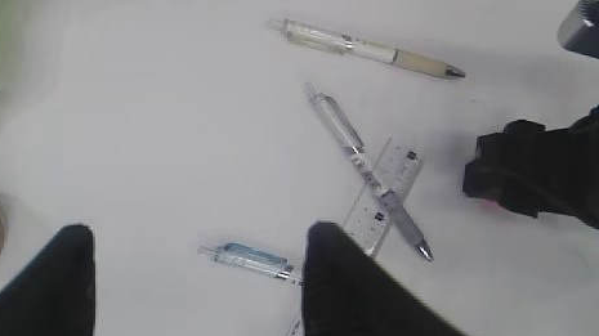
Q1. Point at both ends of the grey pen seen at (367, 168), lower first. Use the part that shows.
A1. (429, 261) and (310, 82)

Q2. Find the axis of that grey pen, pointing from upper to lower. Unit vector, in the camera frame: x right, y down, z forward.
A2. x=0.53, y=0.85, z=0.03

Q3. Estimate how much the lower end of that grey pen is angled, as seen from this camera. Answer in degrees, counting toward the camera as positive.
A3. -5

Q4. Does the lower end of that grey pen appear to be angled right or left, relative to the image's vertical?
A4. Right.

